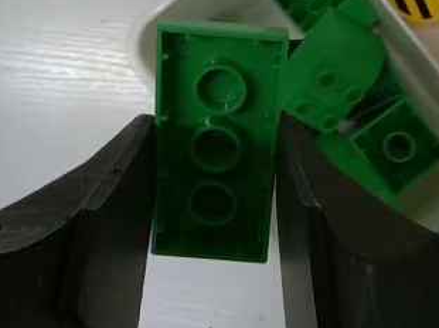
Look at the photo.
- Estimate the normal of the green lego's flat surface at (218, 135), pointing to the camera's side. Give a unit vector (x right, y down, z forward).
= [-0.06, 0.34, -0.94]
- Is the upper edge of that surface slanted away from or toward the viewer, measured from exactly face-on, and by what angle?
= Toward by 17°
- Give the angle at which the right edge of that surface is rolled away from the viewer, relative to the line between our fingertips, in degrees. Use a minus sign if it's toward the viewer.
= -1
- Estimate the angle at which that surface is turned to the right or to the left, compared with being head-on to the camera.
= Left by 3°
